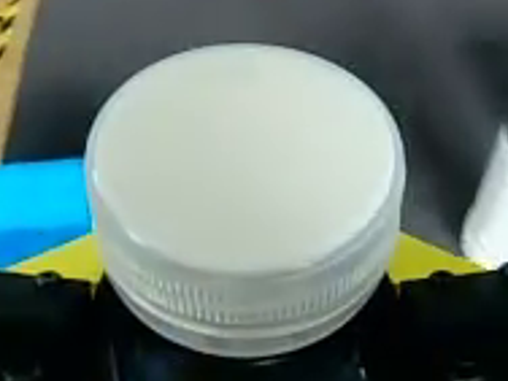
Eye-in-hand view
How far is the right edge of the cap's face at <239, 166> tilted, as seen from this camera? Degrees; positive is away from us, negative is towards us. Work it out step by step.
Normal (right, down, forward): [0.00, -0.47, -0.88]
Result: -1
